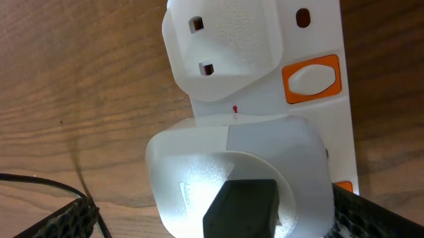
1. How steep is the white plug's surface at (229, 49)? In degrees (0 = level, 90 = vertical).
2°
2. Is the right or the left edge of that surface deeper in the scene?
left
